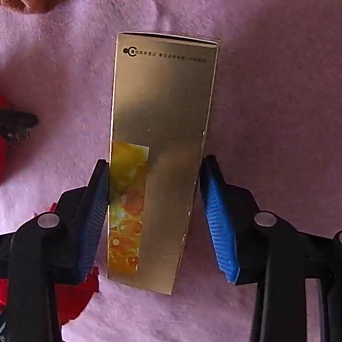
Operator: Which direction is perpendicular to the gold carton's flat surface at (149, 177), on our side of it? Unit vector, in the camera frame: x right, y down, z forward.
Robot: [-0.13, 0.49, -0.86]
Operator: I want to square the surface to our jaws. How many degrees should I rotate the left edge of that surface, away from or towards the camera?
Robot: Turn it towards the camera by 11°
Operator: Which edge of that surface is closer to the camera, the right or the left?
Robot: Right
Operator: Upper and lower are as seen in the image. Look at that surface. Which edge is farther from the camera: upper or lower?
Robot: Lower
